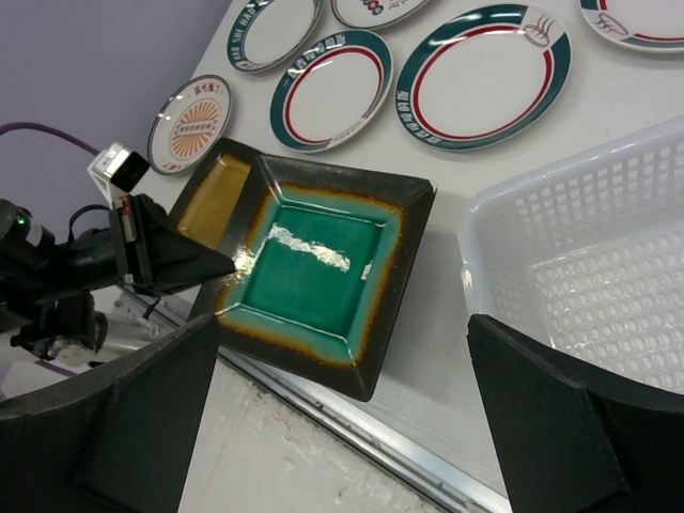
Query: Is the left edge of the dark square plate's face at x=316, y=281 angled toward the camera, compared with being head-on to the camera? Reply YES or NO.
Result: NO
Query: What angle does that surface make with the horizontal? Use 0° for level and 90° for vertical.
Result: 6°
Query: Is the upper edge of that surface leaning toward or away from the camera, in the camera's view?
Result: away
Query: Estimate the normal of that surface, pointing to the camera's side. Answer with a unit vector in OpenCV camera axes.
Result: (-0.38, -0.29, -0.88)
